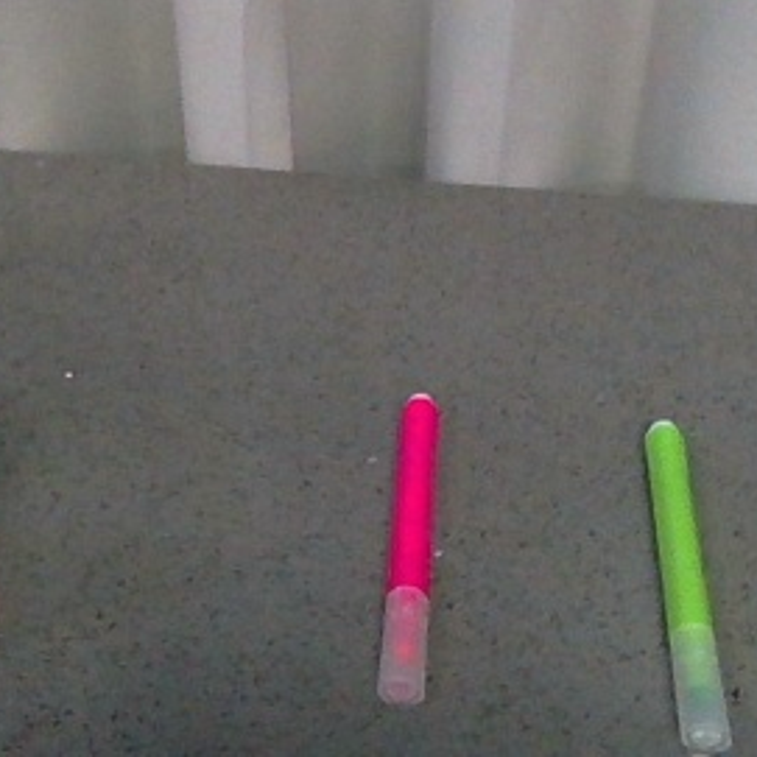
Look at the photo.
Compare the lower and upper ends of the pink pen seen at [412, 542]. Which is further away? Upper
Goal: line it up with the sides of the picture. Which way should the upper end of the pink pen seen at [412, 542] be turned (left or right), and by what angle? Turn it 4° left
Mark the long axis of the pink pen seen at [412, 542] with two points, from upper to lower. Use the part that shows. [422, 394] and [400, 704]
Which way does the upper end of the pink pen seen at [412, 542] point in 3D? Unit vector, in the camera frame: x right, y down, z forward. (0.09, -0.72, 0.68)
